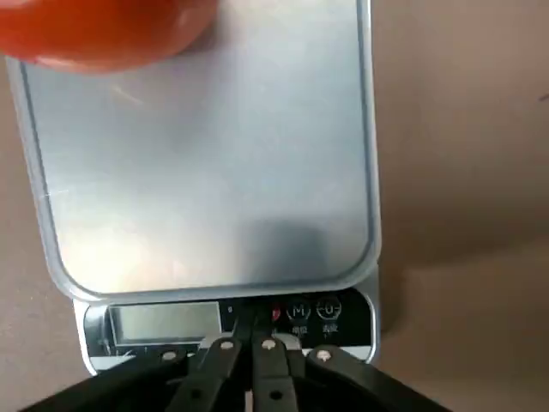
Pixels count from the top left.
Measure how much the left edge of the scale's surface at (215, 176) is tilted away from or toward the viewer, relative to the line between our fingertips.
Away from the viewer by 1 degree.
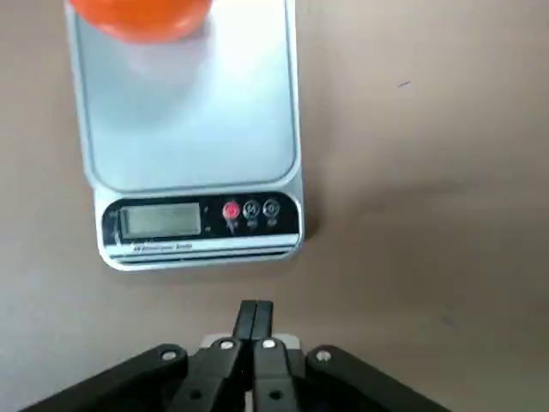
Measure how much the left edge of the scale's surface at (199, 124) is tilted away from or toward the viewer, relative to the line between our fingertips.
Toward the viewer by 7 degrees.
